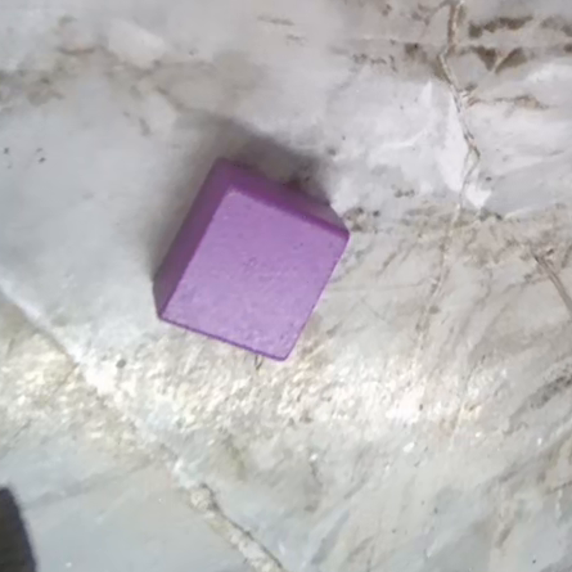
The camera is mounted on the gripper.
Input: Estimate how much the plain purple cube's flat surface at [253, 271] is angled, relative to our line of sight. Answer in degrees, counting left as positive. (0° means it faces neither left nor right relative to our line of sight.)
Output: -13
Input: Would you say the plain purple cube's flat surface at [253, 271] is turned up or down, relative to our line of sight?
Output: Down
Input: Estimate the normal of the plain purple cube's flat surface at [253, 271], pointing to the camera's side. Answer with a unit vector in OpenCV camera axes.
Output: x=0.23, y=0.46, z=-0.86
